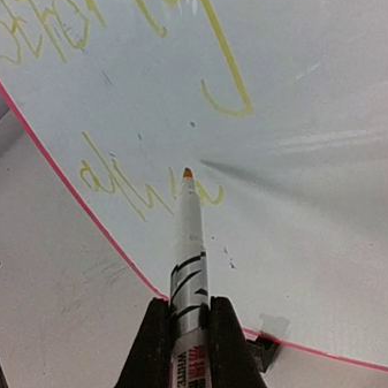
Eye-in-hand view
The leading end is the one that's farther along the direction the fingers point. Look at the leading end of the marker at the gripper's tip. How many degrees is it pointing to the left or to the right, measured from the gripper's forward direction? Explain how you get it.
Ends: upper 190,168; lower 190,387
Axis, lower to upper (right, down, forward): x=-0.01, y=-0.61, z=0.79
Fingers: x=-0.01, y=-0.62, z=0.79
Result: 0°
